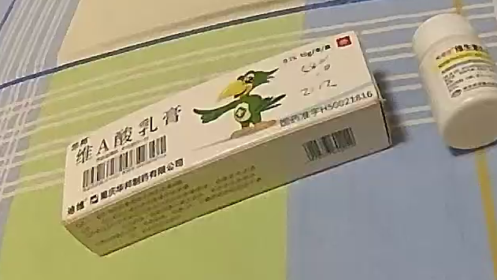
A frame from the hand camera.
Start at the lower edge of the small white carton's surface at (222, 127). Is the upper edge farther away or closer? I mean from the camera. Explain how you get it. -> Normal (right, down, forward): (-0.35, -0.58, -0.74)
Result: Farther away
